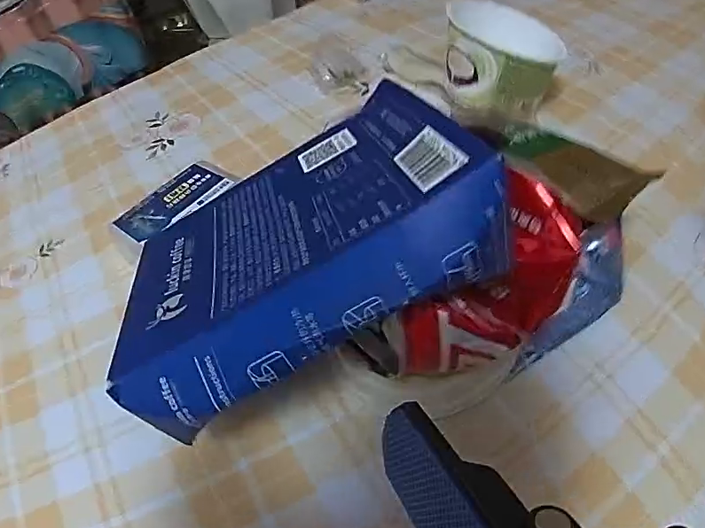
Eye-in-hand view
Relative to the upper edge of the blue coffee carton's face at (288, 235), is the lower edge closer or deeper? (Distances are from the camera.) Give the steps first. Normal (right, down, forward): x=-0.45, y=-0.72, z=-0.53
Result: Closer
